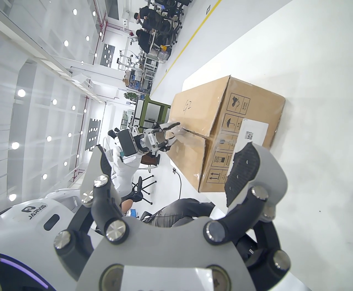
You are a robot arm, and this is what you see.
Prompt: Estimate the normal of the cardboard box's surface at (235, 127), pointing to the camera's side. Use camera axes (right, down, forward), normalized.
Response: [0.27, 0.28, -0.92]

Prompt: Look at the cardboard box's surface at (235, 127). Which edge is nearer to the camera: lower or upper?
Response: Upper

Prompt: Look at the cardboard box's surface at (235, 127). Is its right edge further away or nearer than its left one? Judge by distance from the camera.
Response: Further away

